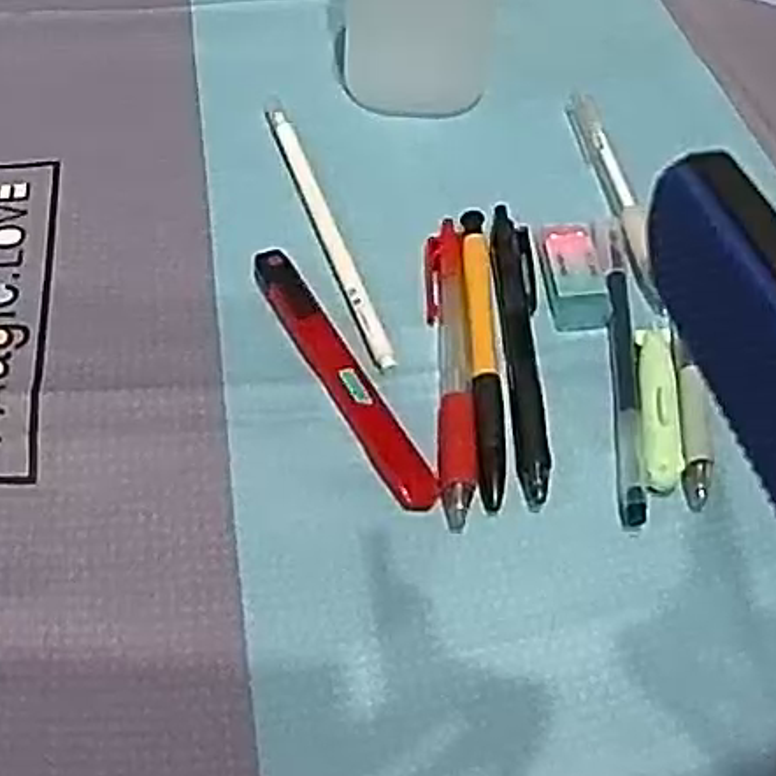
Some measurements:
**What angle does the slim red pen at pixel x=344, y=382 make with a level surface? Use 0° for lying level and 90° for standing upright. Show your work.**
Ends: upper x=259, y=252; lower x=431, y=510
Axis, lower to upper (right, down, forward): x=-0.50, y=-0.73, z=0.46
Up: x=0.09, y=-0.60, z=-0.80
Result: 1 degree

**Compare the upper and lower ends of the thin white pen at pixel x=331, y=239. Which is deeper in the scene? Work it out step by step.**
Ends: upper x=272, y=106; lower x=389, y=371
Axis, lower to upper (right, down, forward): x=-0.34, y=-0.78, z=0.52
Result: upper

